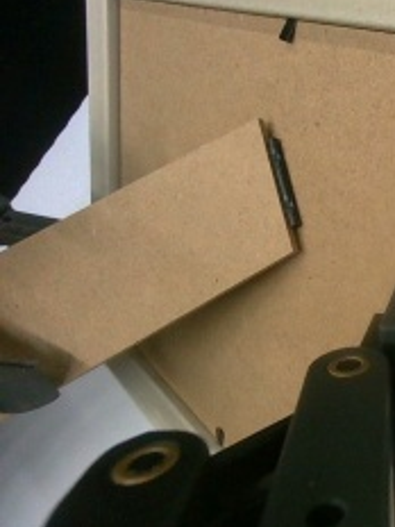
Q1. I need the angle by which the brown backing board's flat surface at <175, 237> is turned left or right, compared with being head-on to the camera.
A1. left by 38 degrees

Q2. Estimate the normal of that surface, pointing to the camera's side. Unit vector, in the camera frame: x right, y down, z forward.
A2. (-0.60, 0.03, -0.80)

